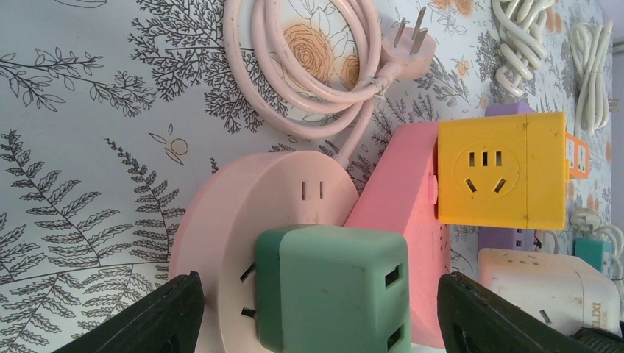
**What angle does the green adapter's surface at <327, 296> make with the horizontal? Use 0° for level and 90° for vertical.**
69°.

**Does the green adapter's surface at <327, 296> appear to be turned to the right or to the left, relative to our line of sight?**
Left.

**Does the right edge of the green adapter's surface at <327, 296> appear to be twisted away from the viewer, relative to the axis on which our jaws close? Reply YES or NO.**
NO

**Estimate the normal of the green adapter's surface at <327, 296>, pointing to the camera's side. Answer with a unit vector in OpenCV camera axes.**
(-0.53, 0.01, -0.85)

